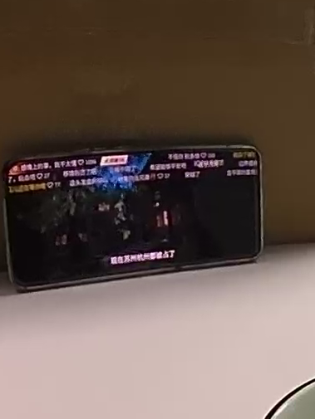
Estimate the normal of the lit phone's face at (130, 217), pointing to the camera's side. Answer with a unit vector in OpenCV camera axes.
x=0.31, y=0.04, z=-0.95
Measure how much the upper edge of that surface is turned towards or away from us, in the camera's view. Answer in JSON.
{"direction": "towards", "degrees": 3}
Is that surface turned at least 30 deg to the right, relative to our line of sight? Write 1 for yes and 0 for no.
0
